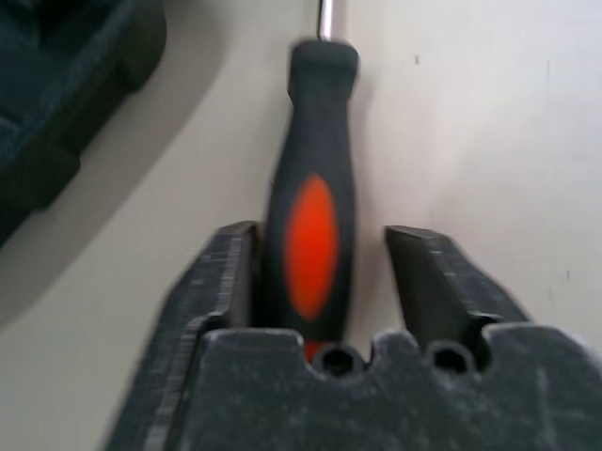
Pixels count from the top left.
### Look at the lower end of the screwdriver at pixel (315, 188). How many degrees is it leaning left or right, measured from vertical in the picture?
left by 4 degrees

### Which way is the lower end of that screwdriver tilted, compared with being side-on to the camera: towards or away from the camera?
towards

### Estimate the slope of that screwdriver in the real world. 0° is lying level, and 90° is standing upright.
1 degree

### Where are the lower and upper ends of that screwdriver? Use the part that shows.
(303, 359) and (328, 0)

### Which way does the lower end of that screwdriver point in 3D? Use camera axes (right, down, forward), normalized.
[-0.07, 0.98, -0.19]

